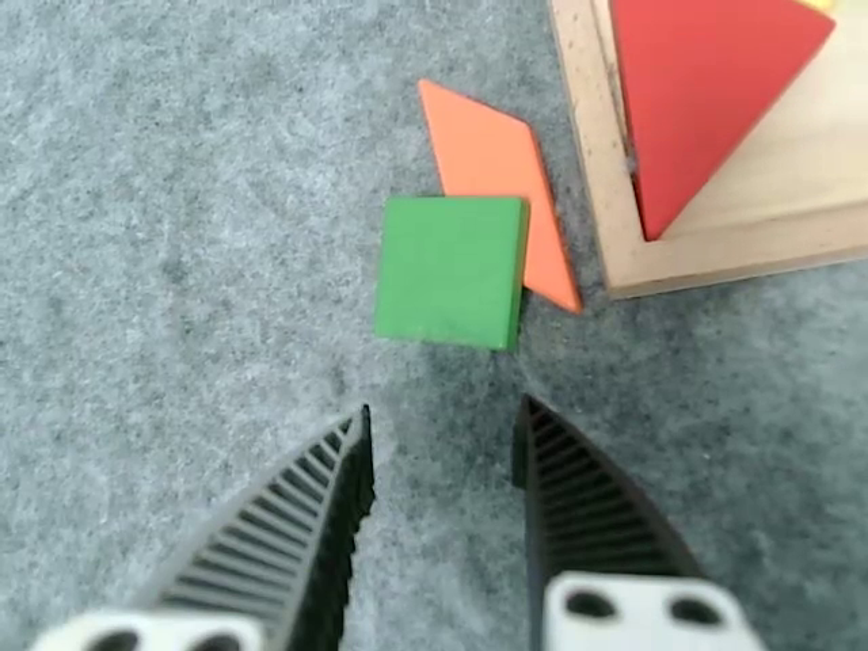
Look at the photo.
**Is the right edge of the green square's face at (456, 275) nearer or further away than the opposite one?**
nearer

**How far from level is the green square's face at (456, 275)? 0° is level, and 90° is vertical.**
2 deg

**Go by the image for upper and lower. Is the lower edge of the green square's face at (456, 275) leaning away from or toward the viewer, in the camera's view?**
toward the viewer

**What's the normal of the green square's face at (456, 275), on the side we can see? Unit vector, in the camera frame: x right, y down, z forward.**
(-0.22, -0.20, -0.96)

